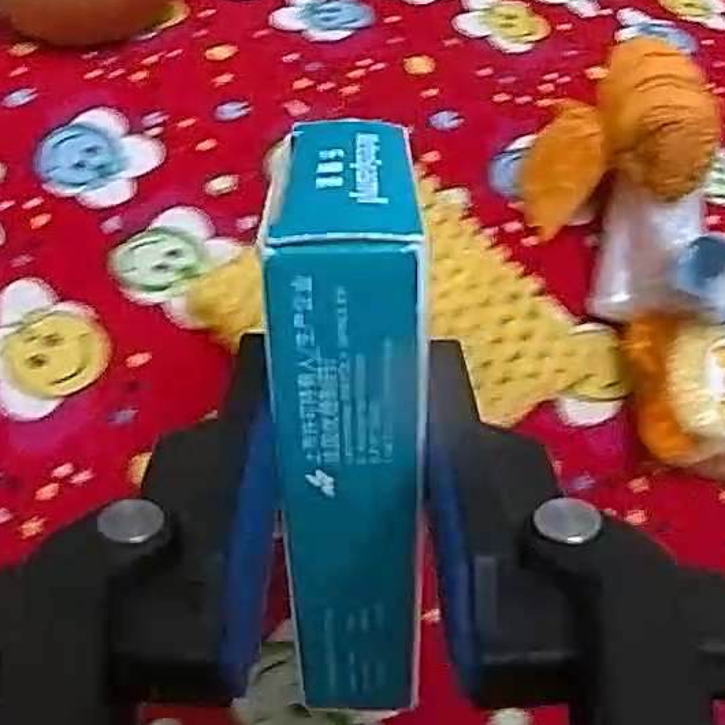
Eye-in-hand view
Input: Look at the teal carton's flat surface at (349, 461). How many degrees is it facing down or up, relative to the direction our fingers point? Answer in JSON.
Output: {"direction": "down", "degrees": 1}
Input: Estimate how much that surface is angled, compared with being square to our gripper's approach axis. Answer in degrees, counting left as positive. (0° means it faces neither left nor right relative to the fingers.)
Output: 0
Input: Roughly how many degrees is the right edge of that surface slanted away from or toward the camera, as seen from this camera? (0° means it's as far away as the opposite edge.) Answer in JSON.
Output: {"direction": "toward", "degrees": 1}
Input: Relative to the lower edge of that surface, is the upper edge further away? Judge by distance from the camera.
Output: no
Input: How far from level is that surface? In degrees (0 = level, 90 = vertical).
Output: 63°
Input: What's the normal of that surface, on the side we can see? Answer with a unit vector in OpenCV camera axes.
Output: [0.00, 0.52, -0.86]
